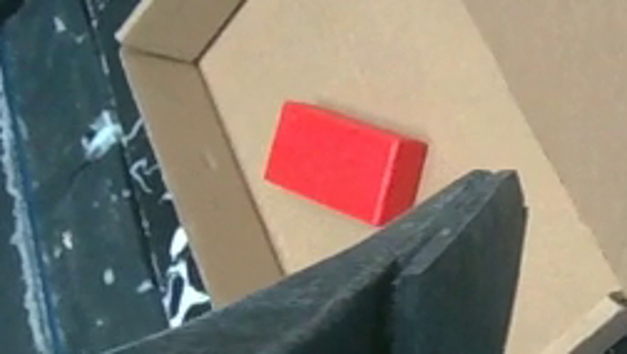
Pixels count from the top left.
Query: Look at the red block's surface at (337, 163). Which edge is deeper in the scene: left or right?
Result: Left.
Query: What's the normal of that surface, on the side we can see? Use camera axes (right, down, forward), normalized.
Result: (-0.80, -0.05, -0.60)
